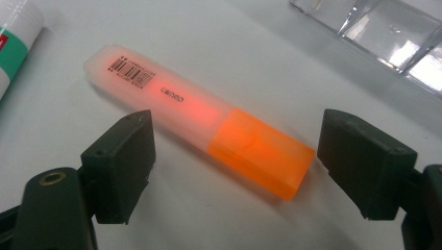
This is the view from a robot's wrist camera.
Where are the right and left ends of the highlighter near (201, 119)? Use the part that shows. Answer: (302, 180) and (91, 52)
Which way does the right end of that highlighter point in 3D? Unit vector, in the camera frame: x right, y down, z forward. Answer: x=0.82, y=0.49, z=-0.28
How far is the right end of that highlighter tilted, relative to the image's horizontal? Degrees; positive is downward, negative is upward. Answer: 31
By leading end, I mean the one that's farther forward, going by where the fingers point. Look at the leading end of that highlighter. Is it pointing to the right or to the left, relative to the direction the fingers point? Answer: left
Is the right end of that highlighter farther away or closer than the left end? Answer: closer
